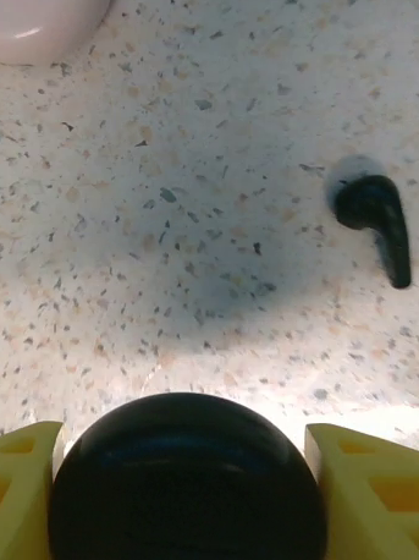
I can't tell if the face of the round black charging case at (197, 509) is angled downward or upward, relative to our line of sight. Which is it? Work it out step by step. Normal (right, down, forward): x=0.02, y=0.17, z=-0.98
Result: downward
